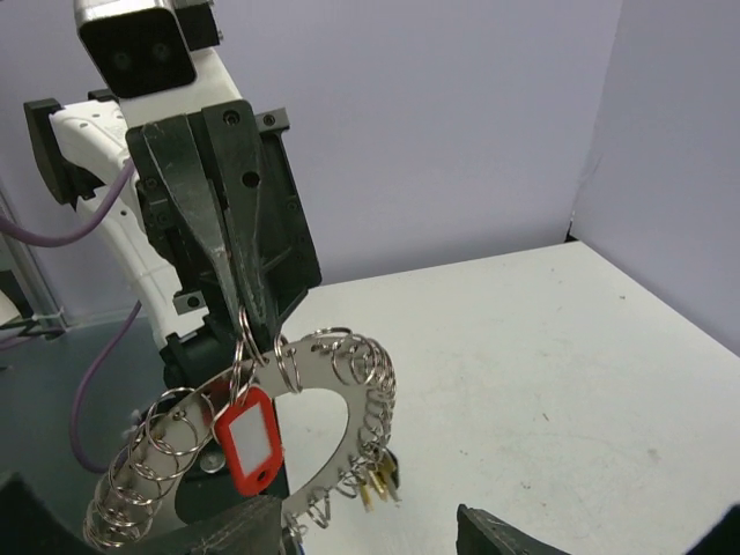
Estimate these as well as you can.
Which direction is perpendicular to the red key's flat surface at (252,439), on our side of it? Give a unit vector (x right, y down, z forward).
(0.67, 0.30, -0.68)
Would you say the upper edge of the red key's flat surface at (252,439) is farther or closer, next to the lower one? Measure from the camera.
Closer.
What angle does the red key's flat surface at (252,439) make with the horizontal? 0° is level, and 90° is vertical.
83°.
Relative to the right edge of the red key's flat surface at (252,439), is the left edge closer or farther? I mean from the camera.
Closer.
